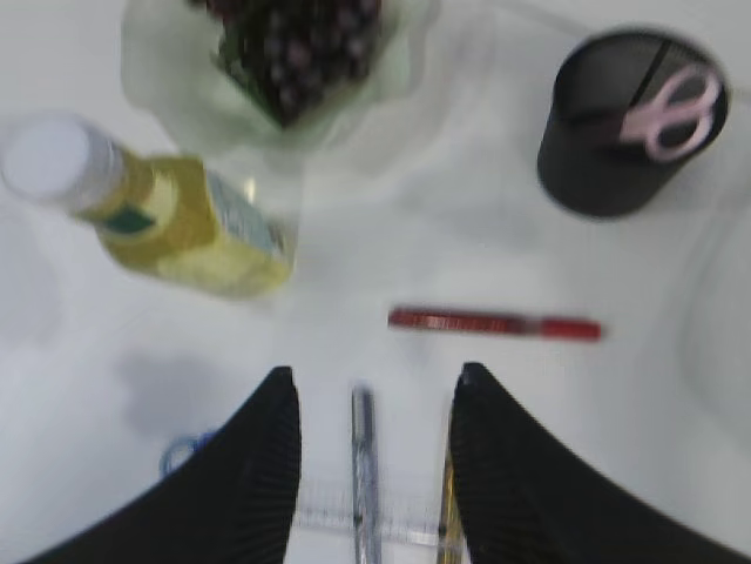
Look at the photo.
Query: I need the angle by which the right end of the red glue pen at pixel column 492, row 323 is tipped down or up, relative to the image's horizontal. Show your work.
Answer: Ends: right column 604, row 331; left column 388, row 316
Result: 4° down
